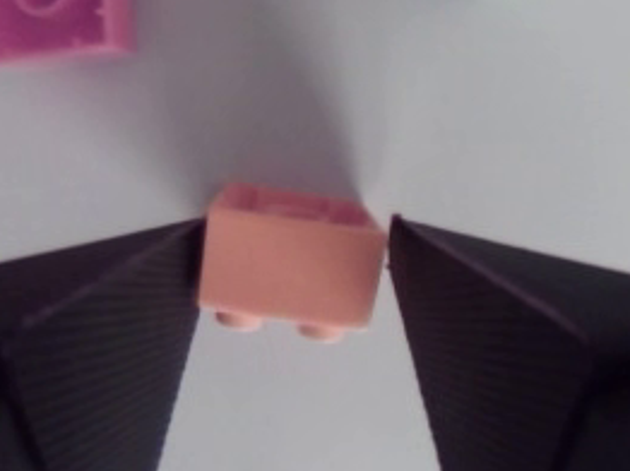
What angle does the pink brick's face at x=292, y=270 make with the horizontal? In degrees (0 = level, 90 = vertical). 1 degree
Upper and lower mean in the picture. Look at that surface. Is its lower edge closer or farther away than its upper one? Farther away
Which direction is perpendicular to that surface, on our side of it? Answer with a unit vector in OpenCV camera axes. [0.03, 0.24, -0.97]
